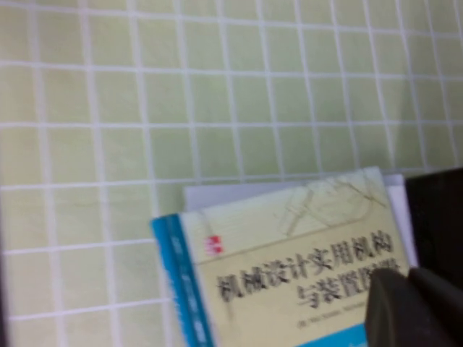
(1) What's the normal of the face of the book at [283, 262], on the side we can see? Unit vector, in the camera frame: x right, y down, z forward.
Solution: x=0.28, y=-0.23, z=-0.93
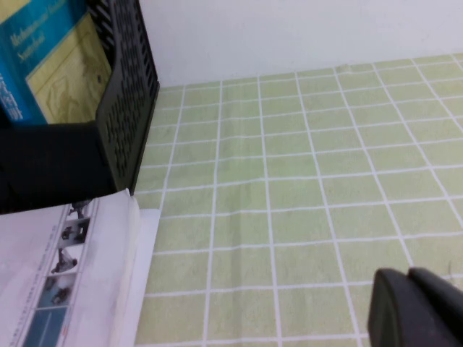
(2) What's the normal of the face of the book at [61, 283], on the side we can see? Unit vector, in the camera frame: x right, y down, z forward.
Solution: x=-0.14, y=-0.76, z=-0.64
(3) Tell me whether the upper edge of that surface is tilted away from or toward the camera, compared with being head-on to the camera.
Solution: Away from the camera.
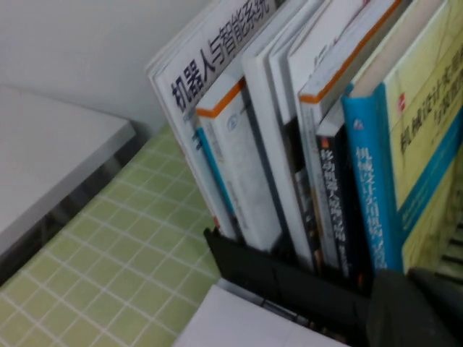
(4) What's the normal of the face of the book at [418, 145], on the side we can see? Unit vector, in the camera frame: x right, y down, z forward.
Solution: x=0.74, y=0.24, z=-0.63
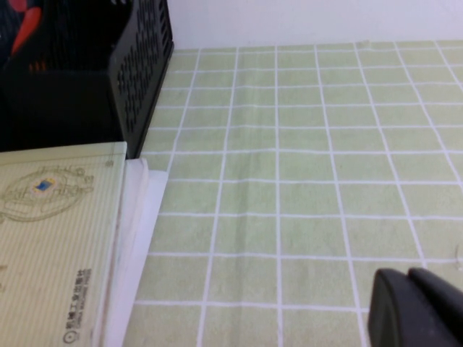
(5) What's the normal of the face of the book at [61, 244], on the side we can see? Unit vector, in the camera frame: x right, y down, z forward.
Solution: x=-0.02, y=-0.76, z=-0.65
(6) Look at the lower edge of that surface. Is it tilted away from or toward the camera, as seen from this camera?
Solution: Toward the camera.
